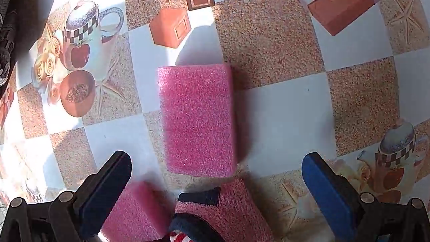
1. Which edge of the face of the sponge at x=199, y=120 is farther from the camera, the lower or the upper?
The lower edge.
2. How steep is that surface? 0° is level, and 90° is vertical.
2°.
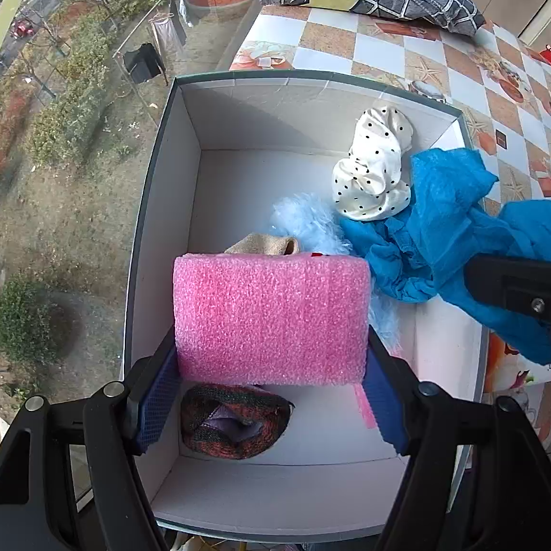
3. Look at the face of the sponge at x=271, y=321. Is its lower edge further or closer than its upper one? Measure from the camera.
Further.
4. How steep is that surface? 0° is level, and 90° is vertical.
11°.
